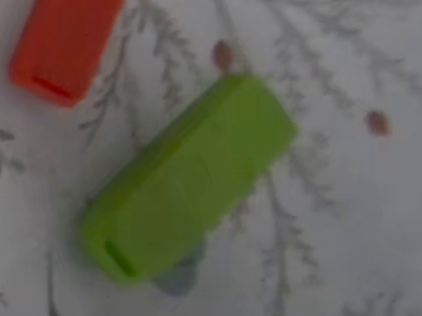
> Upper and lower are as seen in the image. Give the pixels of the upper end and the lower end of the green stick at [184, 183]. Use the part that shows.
[275, 85] and [102, 271]
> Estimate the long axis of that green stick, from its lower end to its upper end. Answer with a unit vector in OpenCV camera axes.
[0.52, -0.70, 0.49]
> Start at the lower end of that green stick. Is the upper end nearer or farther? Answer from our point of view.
Farther.
